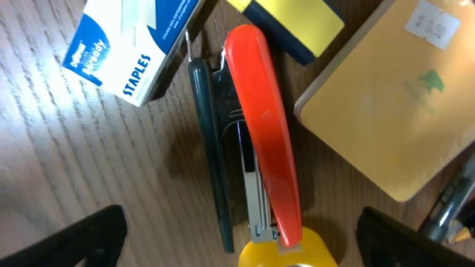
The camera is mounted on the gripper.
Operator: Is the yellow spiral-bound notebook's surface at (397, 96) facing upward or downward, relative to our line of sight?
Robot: Down.
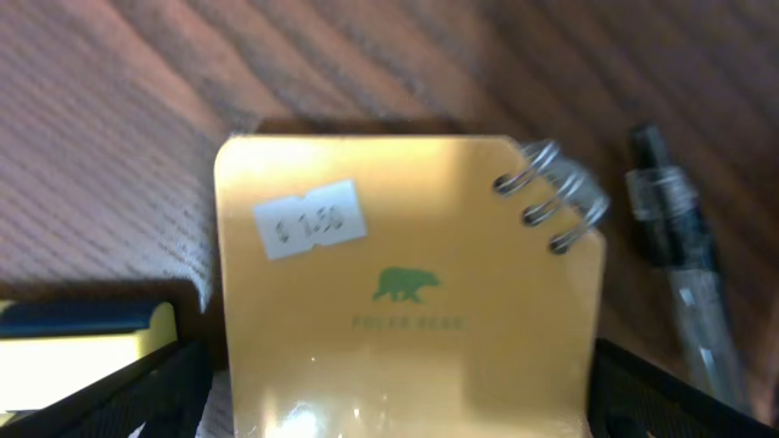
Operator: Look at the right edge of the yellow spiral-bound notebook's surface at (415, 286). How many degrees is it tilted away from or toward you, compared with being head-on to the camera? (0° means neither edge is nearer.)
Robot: Away by 4°.
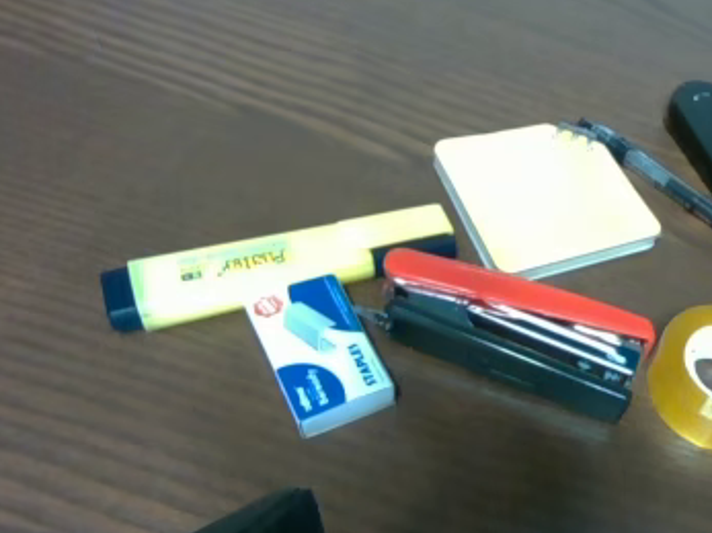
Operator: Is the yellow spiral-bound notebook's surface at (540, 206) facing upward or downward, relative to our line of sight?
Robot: Up.
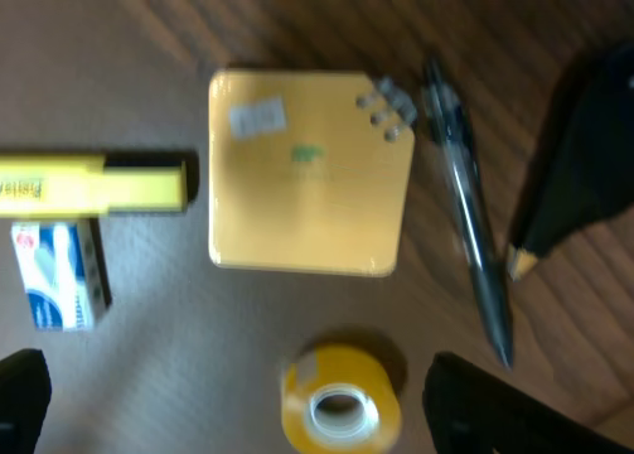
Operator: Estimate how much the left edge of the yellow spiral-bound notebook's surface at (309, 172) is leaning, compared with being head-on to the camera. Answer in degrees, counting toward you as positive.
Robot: 3
